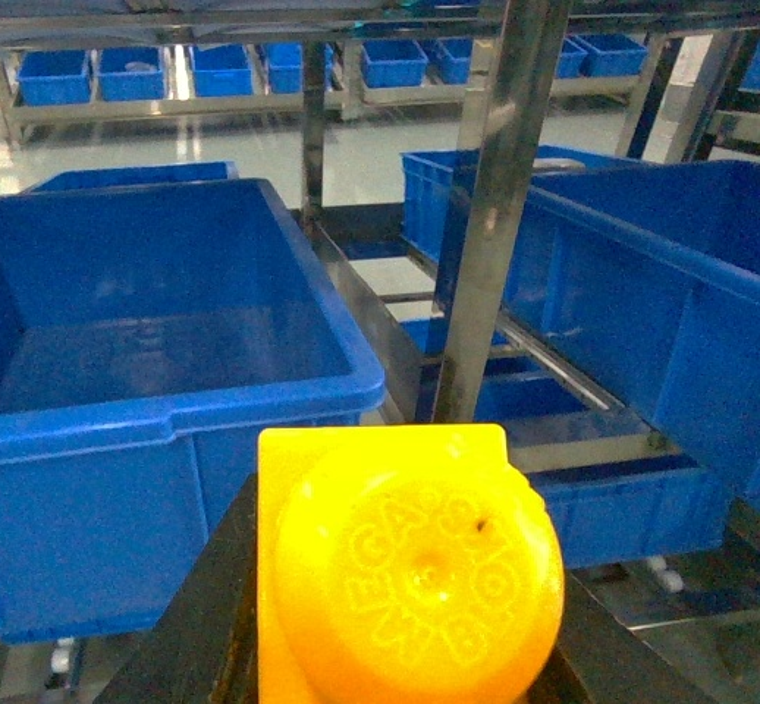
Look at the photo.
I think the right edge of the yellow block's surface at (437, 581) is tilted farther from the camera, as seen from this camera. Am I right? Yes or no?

yes

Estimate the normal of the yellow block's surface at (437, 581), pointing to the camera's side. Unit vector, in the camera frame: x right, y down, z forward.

[0.17, -0.33, -0.93]

